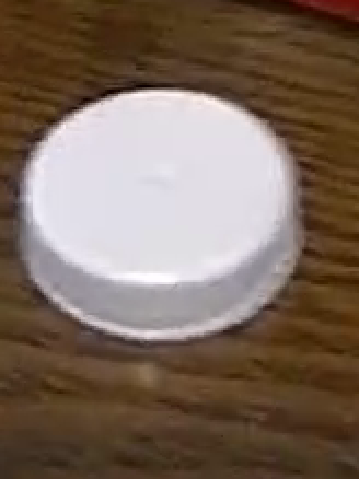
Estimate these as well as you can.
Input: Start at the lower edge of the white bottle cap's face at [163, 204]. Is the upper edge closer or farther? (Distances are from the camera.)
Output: Farther
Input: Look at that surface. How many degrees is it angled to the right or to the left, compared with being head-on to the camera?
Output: 0 degrees
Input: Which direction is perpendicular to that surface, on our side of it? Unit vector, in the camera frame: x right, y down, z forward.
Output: x=0.01, y=-0.63, z=-0.78
